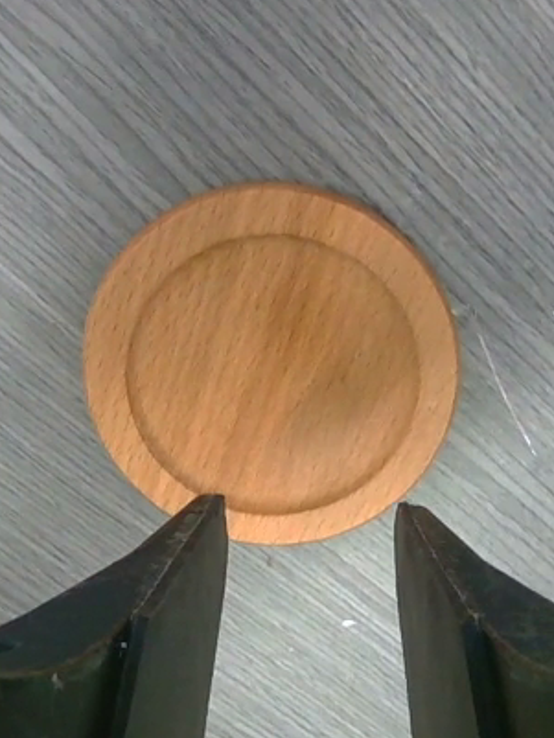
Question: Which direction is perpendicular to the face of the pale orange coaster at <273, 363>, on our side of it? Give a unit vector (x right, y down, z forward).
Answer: [-0.03, 0.29, -0.96]

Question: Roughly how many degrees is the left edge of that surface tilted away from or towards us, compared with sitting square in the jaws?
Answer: towards us by 1°

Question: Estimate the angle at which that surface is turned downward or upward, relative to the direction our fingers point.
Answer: upward by 29°

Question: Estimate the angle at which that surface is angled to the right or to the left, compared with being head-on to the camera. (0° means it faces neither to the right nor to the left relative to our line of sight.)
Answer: to the left by 2°

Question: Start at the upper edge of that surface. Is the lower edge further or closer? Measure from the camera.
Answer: further

